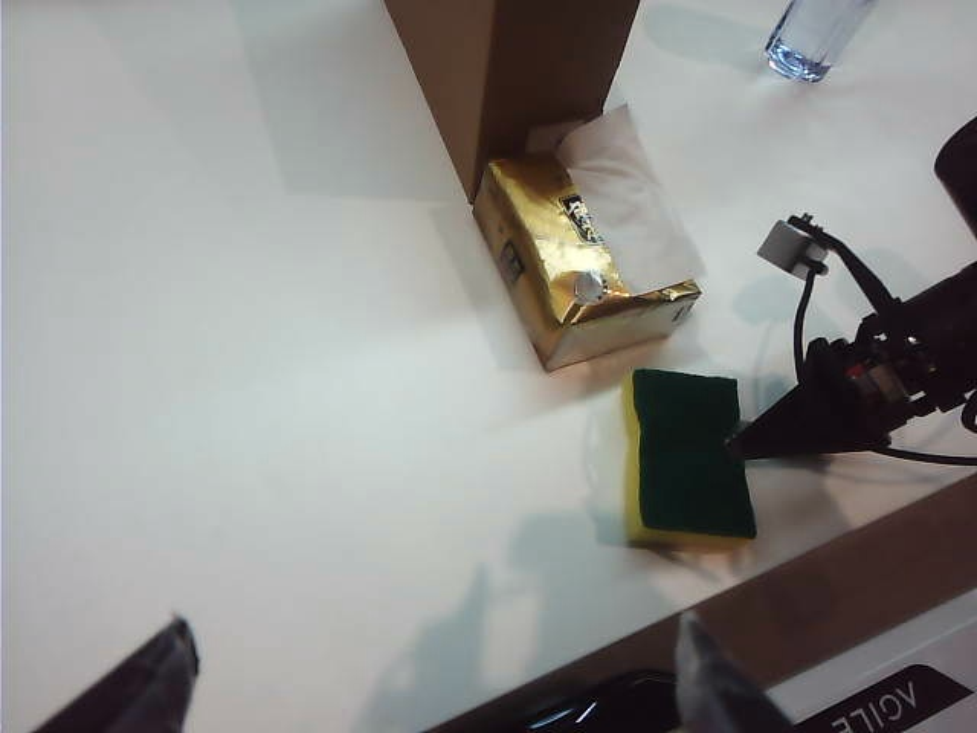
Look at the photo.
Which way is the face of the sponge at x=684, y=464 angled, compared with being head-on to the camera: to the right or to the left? to the right
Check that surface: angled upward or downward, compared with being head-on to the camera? upward
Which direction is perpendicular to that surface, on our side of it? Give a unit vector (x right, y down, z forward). (0.18, -0.45, -0.87)
